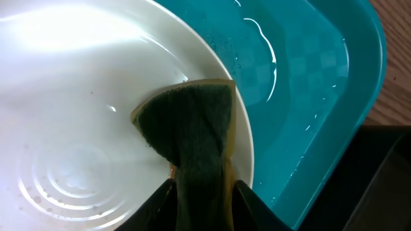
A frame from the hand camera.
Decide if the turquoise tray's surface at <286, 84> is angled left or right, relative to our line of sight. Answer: Right
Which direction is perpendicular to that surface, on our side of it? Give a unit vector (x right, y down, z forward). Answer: x=0.22, y=0.13, z=-0.97
